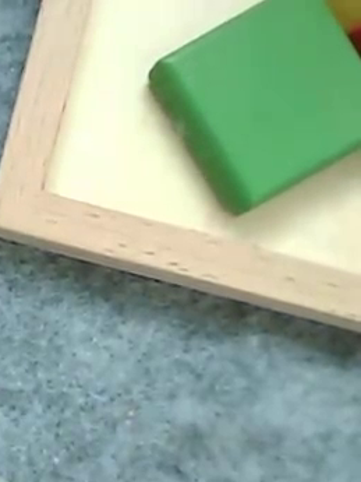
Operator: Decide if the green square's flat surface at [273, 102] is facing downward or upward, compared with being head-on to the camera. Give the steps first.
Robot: Normal (right, down, forward): [0.33, -0.21, -0.92]
Result: Upward
